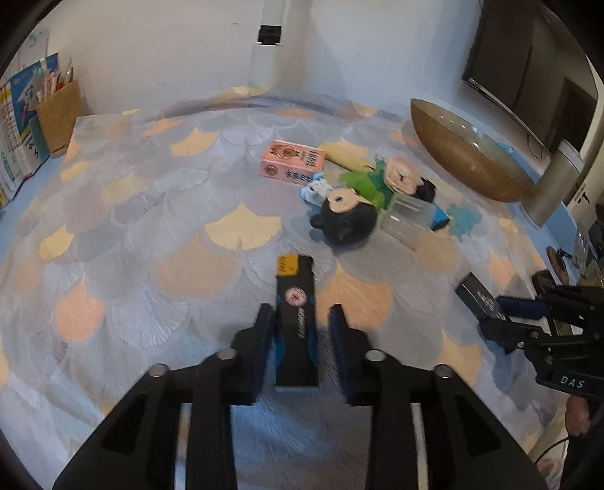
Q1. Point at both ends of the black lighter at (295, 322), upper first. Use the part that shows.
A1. (297, 253) and (294, 389)

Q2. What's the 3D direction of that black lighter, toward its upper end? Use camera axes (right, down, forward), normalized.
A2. x=0.01, y=-0.77, z=0.64

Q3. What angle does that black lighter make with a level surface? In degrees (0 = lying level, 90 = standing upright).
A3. 1°

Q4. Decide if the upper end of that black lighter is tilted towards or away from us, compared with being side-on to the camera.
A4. away

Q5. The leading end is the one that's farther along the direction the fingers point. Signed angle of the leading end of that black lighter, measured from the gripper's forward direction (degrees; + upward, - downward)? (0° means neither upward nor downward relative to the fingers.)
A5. 37

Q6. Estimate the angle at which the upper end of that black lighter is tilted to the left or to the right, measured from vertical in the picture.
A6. right by 1°

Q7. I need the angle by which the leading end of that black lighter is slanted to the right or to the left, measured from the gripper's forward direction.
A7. right by 1°

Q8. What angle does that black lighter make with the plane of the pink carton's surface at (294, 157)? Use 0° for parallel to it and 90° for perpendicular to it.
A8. 4°

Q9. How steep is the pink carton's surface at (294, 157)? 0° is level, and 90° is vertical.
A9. 2°

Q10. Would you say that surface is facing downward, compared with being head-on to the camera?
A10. no

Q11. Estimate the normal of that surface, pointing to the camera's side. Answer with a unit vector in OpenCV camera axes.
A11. x=0.16, y=-0.58, z=-0.80

